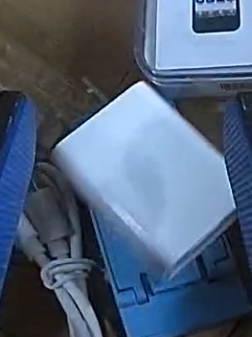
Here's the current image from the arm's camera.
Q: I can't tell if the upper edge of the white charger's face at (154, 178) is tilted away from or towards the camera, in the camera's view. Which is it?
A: away
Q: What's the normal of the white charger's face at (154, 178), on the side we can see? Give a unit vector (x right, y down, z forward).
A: (-0.18, -0.17, -0.97)
